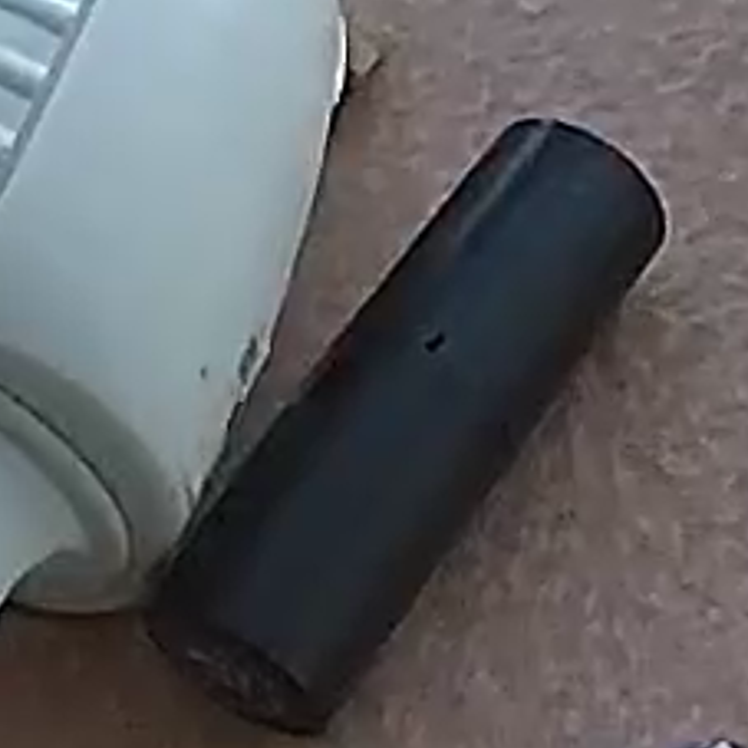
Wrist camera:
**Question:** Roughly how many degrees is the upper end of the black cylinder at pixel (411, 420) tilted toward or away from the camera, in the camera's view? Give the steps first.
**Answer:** Ends: upper (616, 148); lower (215, 698)
Axis, lower to upper (right, down, forward): [0.54, -0.73, 0.43]
Result: Away from the camera by 26 degrees.

